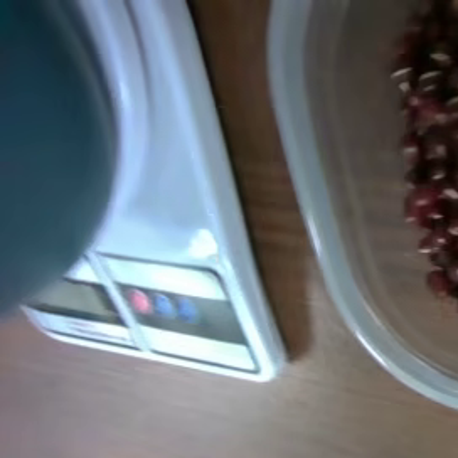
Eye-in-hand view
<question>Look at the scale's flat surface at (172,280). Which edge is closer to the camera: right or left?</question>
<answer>The right edge.</answer>
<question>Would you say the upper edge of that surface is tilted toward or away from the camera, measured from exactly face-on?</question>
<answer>Toward the camera.</answer>
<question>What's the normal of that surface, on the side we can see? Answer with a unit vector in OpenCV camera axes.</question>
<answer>(-0.67, 0.42, -0.61)</answer>
